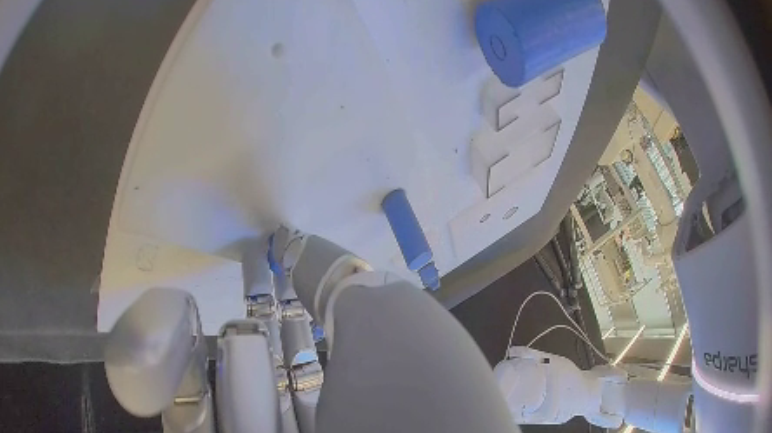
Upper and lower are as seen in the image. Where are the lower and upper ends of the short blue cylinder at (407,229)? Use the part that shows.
(423,266) and (390,193)
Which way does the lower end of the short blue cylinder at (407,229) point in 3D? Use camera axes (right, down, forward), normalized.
x=0.38, y=0.72, z=-0.58
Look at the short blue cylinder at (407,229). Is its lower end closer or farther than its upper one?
closer
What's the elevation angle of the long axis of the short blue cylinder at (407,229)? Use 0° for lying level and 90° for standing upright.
84°
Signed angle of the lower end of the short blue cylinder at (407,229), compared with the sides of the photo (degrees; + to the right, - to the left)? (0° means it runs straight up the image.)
24
